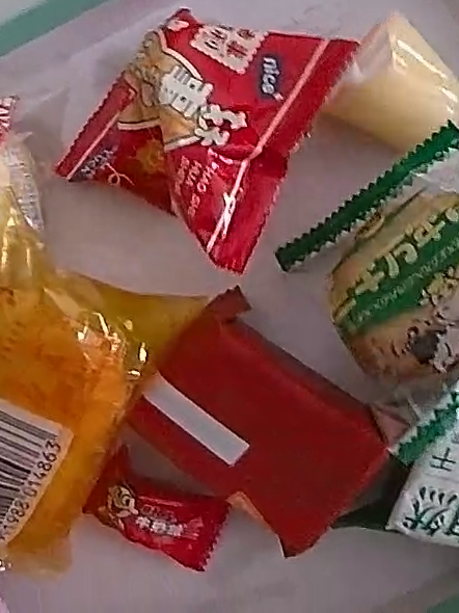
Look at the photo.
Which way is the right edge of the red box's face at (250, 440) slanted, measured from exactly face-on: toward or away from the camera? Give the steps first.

Normal (right, down, forward): x=-0.27, y=0.04, z=-0.96
Result: toward the camera

